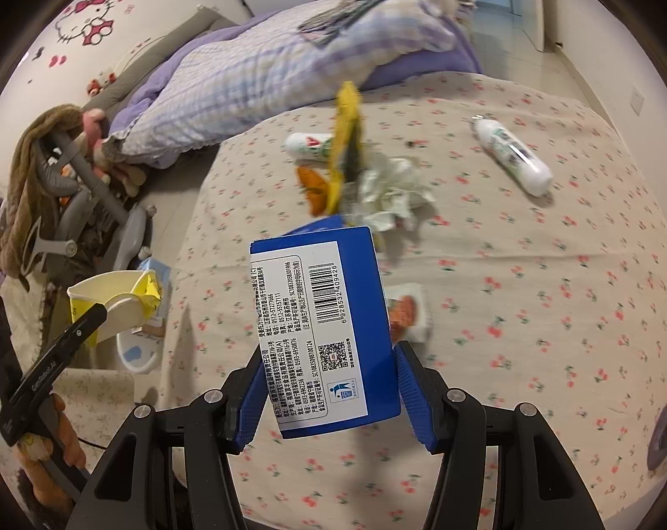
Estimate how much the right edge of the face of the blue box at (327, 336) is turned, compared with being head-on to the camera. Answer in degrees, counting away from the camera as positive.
5
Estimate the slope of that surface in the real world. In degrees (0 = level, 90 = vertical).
28 degrees
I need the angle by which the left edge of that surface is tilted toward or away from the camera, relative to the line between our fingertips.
toward the camera by 6 degrees
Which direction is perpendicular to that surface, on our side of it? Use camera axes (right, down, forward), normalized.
x=0.11, y=-0.23, z=-0.97
